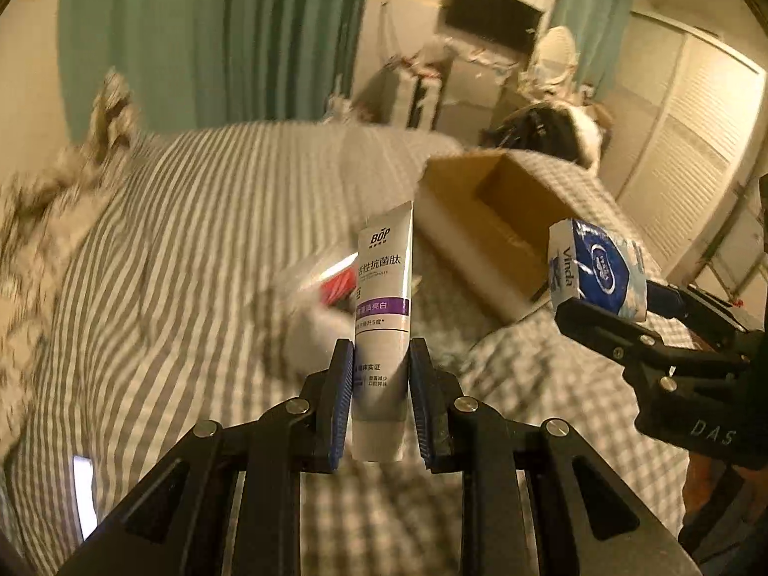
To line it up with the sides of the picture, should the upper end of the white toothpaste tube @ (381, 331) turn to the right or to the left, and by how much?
turn it 2 degrees left
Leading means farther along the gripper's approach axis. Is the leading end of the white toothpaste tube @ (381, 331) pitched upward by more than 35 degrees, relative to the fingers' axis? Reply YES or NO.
YES
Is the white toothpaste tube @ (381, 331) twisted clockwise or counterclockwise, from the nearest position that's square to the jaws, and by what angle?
3 degrees CW
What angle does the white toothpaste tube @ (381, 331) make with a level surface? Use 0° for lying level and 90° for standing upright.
22 degrees
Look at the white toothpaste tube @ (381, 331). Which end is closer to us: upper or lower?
lower
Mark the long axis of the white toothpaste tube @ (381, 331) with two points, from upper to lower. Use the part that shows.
(386, 200) and (375, 461)
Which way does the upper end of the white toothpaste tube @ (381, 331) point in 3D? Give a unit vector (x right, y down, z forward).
[0.04, -0.96, 0.28]
